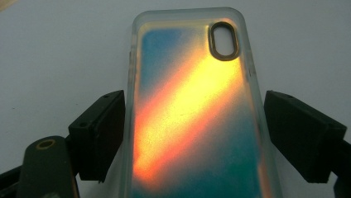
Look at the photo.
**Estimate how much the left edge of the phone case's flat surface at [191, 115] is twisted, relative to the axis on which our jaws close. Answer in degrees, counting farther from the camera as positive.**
2

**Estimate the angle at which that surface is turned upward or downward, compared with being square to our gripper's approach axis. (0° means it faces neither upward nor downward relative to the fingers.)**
Up by 38°

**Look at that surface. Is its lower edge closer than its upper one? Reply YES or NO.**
YES

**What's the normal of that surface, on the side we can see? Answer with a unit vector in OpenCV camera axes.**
[-0.04, -0.35, -0.94]

